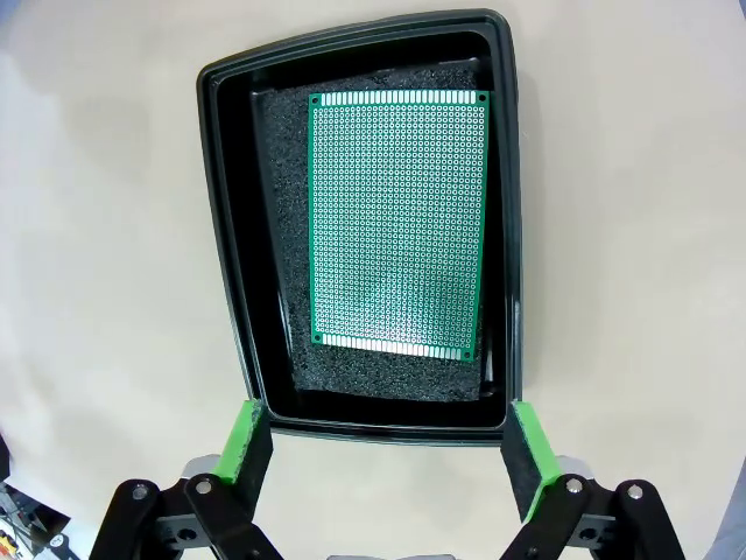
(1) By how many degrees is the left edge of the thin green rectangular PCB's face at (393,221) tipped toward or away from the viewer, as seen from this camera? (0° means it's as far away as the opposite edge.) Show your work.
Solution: Normal (right, down, forward): x=-0.25, y=0.25, z=-0.93
Result: Away by 12 degrees.
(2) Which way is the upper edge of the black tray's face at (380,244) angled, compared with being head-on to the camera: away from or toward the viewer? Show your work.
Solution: Normal (right, down, forward): x=-0.26, y=0.25, z=-0.93
Result: Toward.
